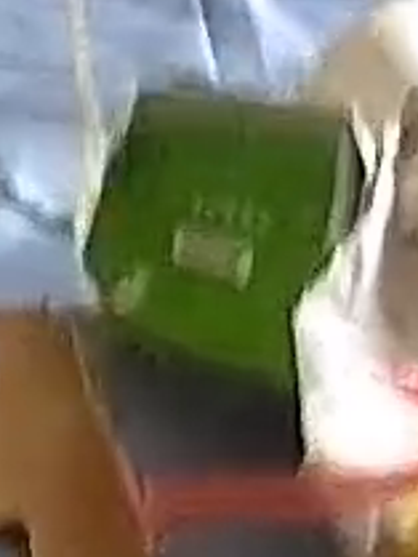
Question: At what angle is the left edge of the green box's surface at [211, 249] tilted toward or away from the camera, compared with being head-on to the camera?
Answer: Away by 40°

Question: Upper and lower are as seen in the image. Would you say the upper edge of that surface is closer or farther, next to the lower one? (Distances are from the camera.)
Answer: Farther

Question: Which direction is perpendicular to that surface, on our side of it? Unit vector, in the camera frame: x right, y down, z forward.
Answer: x=-0.61, y=-0.33, z=-0.72

